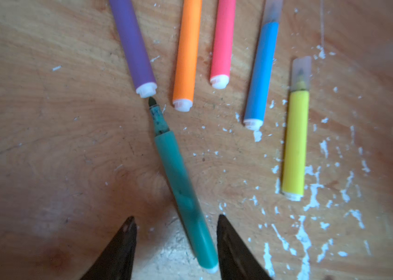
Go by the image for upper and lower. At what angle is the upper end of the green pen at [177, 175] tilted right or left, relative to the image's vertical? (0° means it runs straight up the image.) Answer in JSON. {"direction": "left", "degrees": 20}
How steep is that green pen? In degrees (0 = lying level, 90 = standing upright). 2 degrees
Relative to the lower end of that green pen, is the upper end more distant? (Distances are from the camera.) No
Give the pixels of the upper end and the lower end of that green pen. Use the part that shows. [150, 97] and [213, 273]
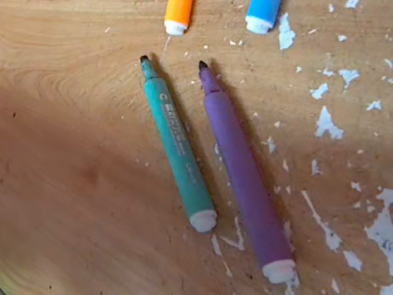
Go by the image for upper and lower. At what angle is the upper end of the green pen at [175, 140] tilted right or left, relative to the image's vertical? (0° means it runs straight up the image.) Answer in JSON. {"direction": "left", "degrees": 20}
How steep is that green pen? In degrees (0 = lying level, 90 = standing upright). 0 degrees
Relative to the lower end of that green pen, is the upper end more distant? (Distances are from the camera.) Yes
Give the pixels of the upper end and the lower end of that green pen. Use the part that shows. [144, 55] and [208, 231]
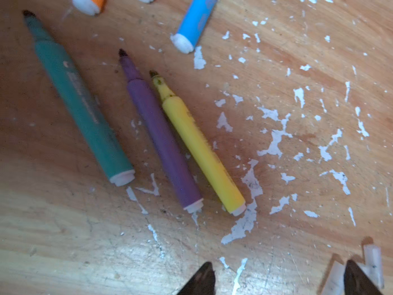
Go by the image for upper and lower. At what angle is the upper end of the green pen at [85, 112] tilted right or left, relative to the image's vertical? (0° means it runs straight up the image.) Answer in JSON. {"direction": "left", "degrees": 28}
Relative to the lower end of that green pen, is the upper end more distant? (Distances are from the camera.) Yes
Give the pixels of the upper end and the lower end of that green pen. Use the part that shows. [31, 10] and [124, 184]
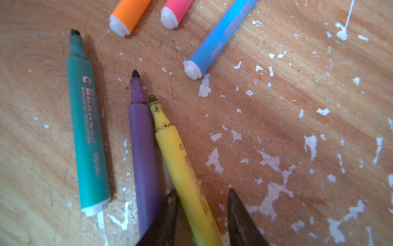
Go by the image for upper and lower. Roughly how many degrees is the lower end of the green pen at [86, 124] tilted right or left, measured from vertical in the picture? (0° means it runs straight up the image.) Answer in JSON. {"direction": "right", "degrees": 7}
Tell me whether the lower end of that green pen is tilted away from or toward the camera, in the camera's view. Toward
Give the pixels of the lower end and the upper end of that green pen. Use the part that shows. [97, 213] and [74, 29]
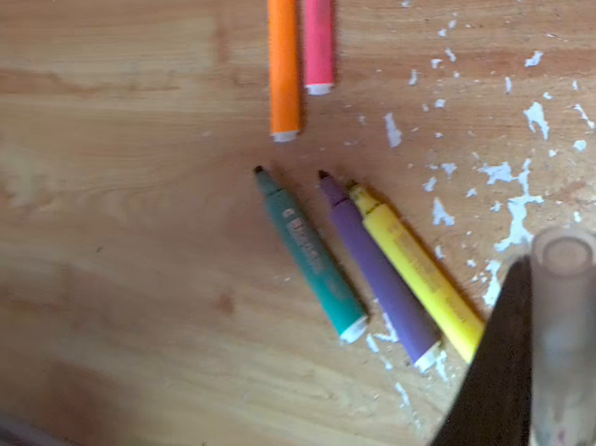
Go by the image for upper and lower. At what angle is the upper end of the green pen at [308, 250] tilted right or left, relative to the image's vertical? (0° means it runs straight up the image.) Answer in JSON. {"direction": "left", "degrees": 31}
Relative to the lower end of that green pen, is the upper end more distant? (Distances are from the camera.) Yes
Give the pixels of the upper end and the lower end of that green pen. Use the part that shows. [258, 166] and [360, 335]
